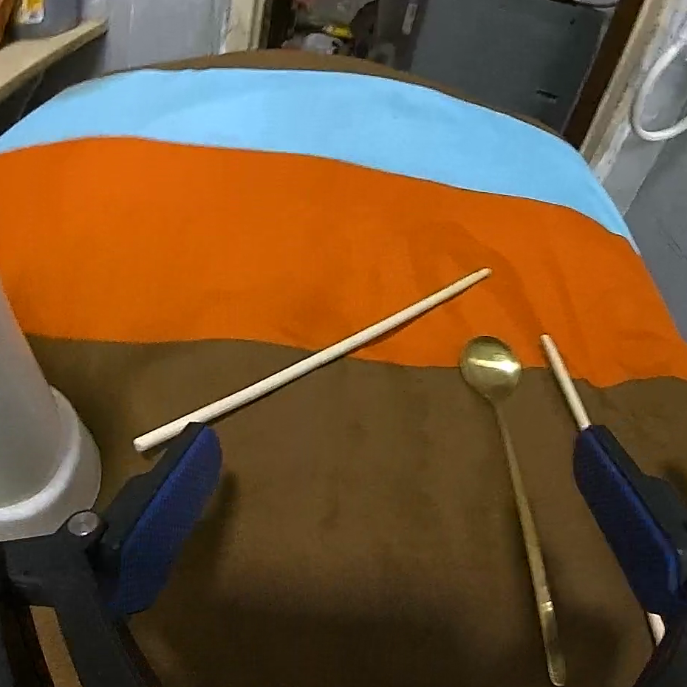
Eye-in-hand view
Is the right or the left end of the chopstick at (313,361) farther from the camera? Right
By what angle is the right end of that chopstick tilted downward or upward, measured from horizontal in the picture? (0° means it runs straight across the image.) 26 degrees up
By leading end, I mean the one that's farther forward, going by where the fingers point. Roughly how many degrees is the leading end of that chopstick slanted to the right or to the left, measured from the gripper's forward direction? 48 degrees right
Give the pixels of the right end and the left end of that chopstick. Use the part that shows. (491,272) and (135,448)
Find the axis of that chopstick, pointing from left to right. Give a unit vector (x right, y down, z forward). (0.79, -0.39, 0.48)
